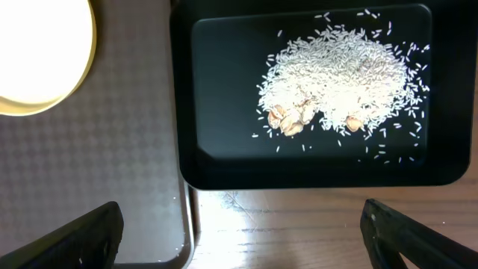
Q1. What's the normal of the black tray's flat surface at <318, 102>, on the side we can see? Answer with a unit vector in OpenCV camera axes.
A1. [-0.07, 0.13, -0.99]

